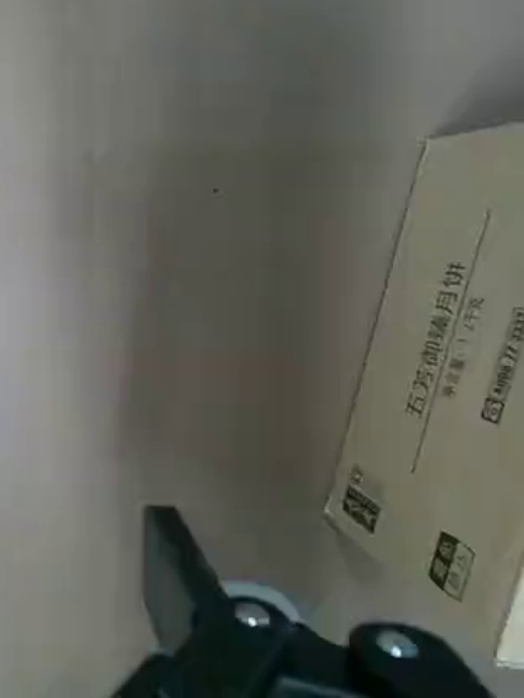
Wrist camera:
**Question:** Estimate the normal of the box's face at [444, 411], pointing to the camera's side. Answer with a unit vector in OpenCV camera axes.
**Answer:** x=-0.92, y=-0.19, z=-0.34

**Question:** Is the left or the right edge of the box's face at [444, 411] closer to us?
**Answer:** The right edge.

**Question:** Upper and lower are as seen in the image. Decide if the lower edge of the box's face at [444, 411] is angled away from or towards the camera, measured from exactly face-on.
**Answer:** Towards the camera.

